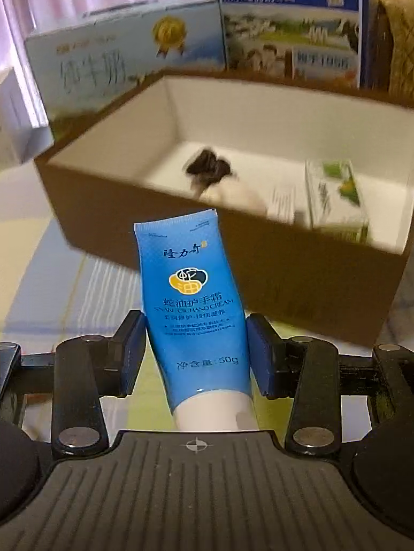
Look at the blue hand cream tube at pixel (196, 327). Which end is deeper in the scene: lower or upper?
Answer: upper
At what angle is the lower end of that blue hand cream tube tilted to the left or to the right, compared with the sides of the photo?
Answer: 11 deg right
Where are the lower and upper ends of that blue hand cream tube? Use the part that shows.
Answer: (217, 438) and (176, 216)
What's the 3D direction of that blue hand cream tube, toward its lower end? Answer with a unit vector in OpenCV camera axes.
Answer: x=0.18, y=0.88, z=-0.43
